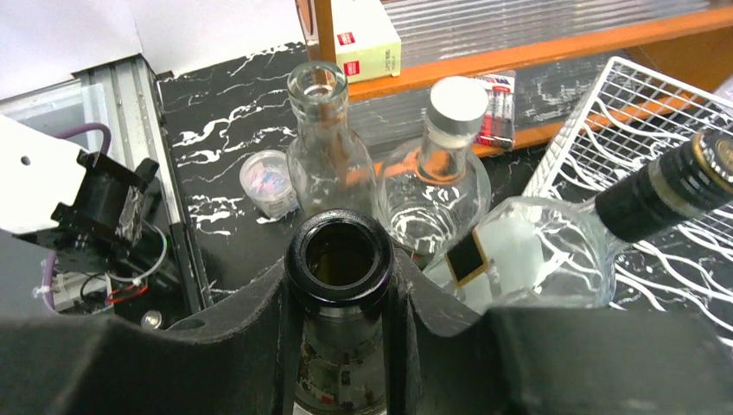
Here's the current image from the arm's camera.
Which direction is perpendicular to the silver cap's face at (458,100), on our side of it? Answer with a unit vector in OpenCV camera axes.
x=-0.03, y=-0.45, z=-0.89

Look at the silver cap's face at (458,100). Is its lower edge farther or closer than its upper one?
closer

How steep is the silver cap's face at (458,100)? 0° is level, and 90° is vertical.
2 deg

